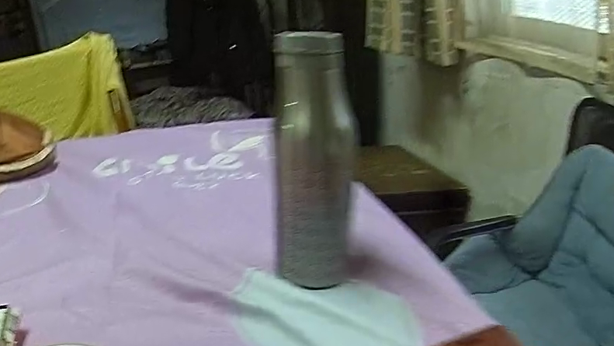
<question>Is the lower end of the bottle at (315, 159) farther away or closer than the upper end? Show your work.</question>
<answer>Ends: lower (311, 288); upper (306, 31)
Axis, upper to lower (right, down, forward): (-0.01, 0.99, 0.17)
Result: Farther away</answer>
